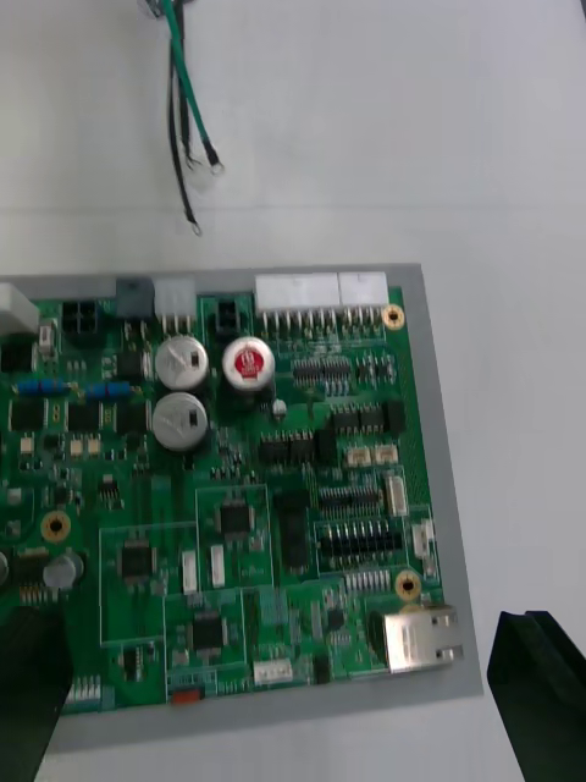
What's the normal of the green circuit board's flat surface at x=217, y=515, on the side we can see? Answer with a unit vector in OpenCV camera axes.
[0.08, -0.18, -0.98]
